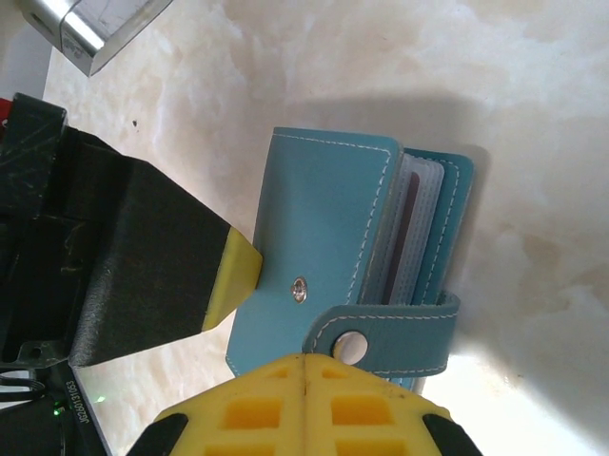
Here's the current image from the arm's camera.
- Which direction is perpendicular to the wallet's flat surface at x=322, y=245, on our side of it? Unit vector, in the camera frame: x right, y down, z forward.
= [-0.77, -0.09, -0.63]
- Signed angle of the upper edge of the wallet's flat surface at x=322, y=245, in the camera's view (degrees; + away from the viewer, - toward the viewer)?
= 5
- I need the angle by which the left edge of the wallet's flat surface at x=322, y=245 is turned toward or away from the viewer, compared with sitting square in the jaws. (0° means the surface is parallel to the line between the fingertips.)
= 50 degrees away from the viewer
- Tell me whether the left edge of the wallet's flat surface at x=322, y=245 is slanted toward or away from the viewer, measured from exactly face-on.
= Away from the viewer
